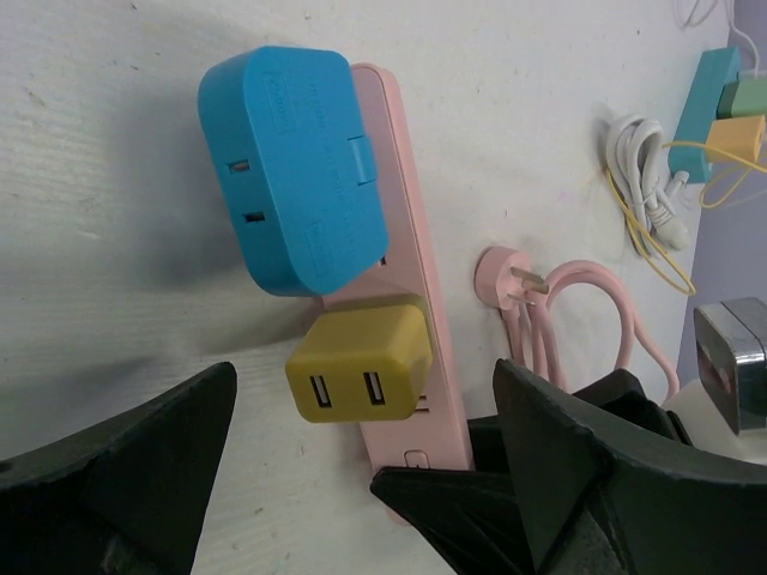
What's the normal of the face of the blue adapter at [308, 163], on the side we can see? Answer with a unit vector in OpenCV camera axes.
[0.79, 0.01, -0.61]
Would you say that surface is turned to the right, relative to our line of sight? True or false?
true
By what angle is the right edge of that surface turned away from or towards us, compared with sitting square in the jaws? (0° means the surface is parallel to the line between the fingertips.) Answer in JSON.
{"direction": "away", "degrees": 53}
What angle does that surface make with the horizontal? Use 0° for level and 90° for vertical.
11 degrees
